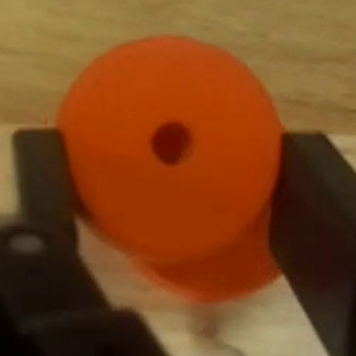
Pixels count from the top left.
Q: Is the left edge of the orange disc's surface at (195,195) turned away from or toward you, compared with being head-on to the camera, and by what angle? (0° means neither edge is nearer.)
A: 7 degrees toward.
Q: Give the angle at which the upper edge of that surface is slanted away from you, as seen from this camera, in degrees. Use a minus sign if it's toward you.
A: 3
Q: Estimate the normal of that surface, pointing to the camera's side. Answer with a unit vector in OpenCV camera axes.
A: [0.10, -0.06, -0.99]
